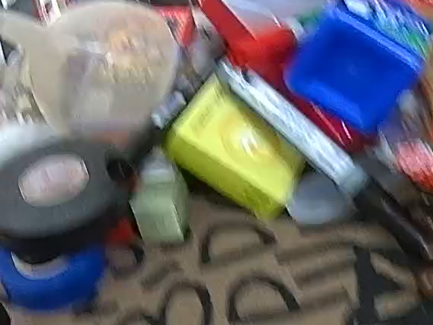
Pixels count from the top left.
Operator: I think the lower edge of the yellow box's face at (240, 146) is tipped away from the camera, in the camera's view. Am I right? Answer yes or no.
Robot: no
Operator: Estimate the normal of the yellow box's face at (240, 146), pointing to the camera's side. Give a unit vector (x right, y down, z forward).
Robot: x=0.36, y=-0.52, z=-0.77
